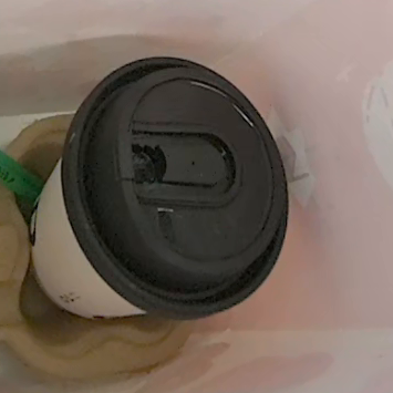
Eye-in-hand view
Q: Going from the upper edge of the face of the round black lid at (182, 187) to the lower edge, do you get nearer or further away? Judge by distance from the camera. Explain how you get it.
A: Normal (right, down, forward): x=0.50, y=-0.25, z=-0.83
Result: Nearer.
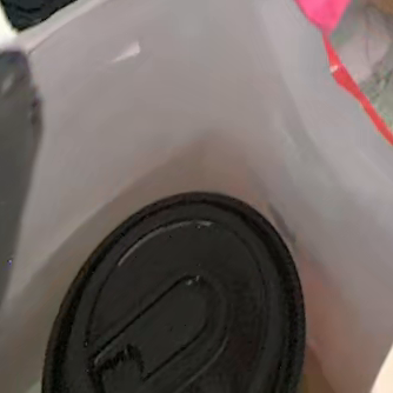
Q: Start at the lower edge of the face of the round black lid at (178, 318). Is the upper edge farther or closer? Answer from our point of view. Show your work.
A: Normal (right, down, forward): x=0.00, y=-0.42, z=-0.91
Result: Farther.
